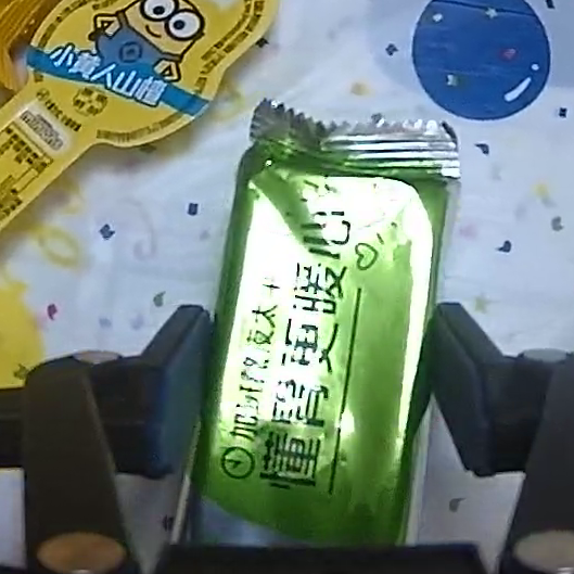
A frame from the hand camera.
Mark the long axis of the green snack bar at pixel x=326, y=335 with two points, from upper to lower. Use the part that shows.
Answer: x=355, y=110 and x=295, y=557
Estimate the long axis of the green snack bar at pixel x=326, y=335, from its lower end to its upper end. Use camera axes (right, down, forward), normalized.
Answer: x=0.15, y=-0.96, z=0.25
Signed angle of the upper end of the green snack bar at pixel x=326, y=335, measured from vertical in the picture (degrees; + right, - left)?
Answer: 8
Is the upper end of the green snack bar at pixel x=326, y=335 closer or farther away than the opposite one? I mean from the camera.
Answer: farther away
